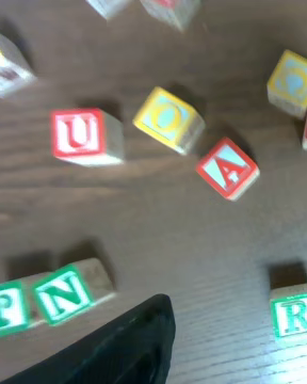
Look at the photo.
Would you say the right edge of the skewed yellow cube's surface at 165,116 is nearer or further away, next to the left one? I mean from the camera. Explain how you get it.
Normal (right, down, forward): [-0.33, -0.07, -0.94]
Result: nearer
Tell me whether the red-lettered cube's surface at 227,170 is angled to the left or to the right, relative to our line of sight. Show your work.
Normal (right, down, forward): [-0.34, -0.05, -0.94]
Result: left
